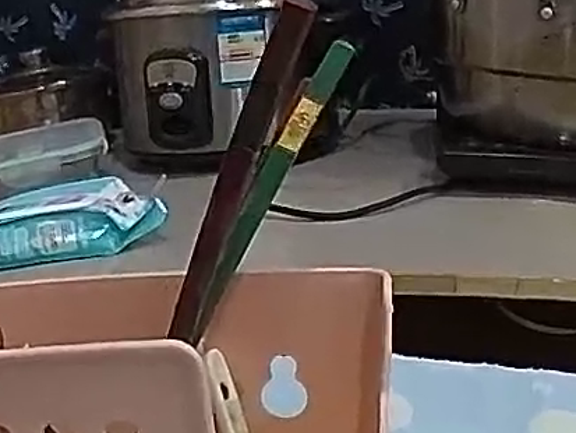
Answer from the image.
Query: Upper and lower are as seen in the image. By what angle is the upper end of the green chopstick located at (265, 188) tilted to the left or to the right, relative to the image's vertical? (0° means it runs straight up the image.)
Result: Right by 27 degrees
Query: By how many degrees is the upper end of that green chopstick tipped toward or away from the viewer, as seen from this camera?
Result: Away by 1 degree
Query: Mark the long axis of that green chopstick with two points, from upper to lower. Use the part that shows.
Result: (346, 39) and (190, 342)
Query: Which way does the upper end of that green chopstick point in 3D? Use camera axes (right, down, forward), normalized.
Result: [0.44, -0.90, 0.00]
